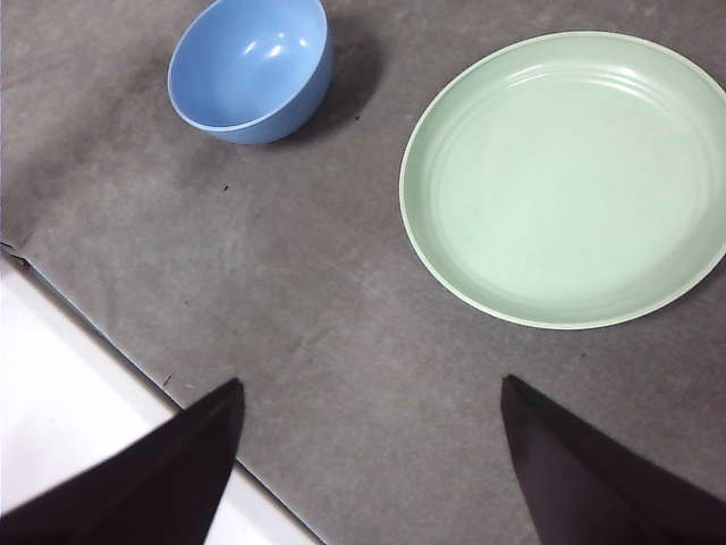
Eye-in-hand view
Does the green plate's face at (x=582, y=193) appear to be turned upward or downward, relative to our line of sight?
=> upward
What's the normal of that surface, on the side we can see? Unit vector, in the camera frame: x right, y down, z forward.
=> (-0.32, -0.30, -0.90)
